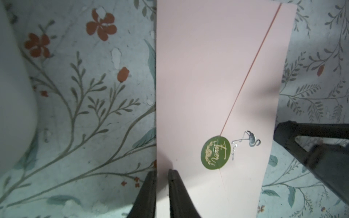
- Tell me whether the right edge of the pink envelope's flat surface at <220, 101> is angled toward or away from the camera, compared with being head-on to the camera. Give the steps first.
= Normal (right, down, forward): (0.31, 0.17, -0.94)
Result: Away from the camera.
